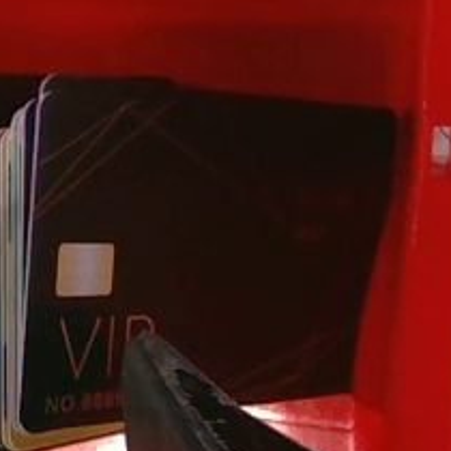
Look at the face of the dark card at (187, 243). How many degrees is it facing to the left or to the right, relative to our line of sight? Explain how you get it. Normal (right, down, forward): (0.62, 0.19, -0.76)
Result: Right by 37°.
